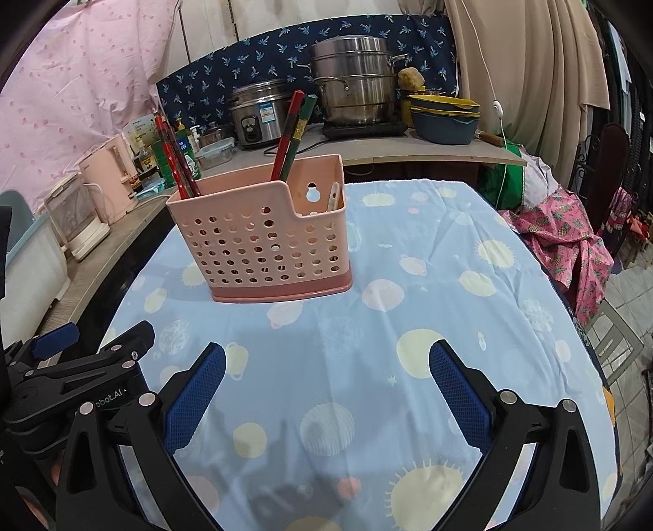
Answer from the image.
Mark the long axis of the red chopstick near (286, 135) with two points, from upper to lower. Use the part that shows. (300, 90) and (274, 181)
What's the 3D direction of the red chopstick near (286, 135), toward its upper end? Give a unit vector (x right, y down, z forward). [0.31, -0.70, -0.64]
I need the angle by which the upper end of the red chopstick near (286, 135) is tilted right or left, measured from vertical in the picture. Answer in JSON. {"direction": "right", "degrees": 16}
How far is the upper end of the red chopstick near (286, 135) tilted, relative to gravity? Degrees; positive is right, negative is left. 26
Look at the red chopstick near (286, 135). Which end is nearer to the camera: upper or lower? upper
